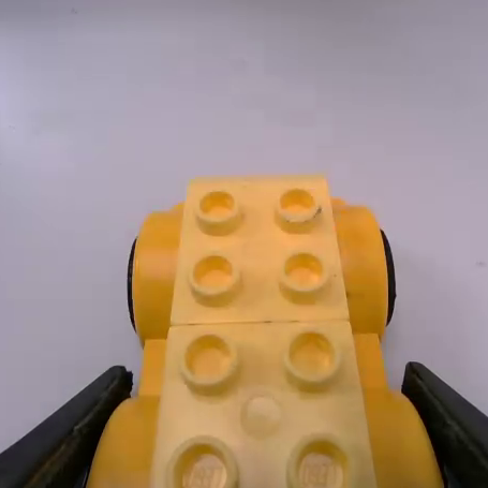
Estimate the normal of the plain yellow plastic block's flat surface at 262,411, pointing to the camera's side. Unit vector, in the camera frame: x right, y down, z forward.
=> (-0.05, -0.58, -0.82)
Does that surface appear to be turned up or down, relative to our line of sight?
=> Up.
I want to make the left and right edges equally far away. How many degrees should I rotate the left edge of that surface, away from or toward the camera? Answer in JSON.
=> {"turn": "toward", "degrees": 1}
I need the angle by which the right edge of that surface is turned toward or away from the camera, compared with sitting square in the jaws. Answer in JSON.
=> {"direction": "none", "degrees": 0}
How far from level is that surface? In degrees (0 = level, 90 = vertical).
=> 2°.
